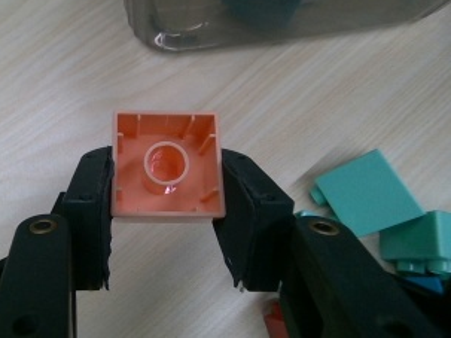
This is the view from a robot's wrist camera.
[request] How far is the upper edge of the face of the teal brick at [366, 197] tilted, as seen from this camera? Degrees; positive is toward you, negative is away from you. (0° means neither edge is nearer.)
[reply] 8
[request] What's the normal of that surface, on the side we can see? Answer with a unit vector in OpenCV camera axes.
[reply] [-0.38, 0.07, -0.92]
